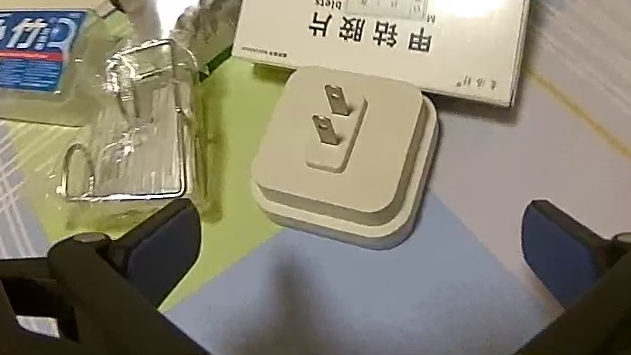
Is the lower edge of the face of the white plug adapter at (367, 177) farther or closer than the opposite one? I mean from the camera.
closer
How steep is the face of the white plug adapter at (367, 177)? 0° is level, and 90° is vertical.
1 degree
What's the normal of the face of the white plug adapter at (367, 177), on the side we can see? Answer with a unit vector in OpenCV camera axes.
(-0.17, -0.39, -0.91)
